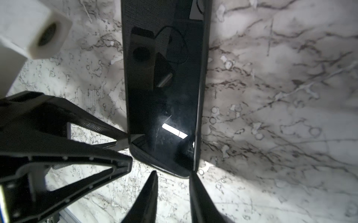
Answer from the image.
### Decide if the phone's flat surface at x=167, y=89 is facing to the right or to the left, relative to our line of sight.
To the left

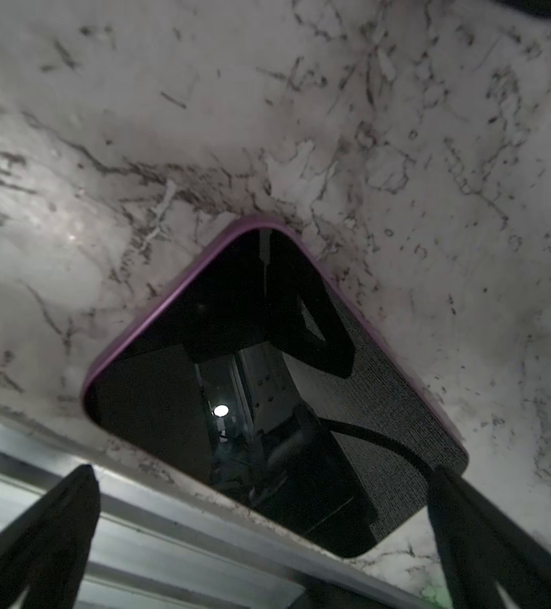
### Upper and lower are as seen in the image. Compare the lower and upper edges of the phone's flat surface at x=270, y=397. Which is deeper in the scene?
The lower edge

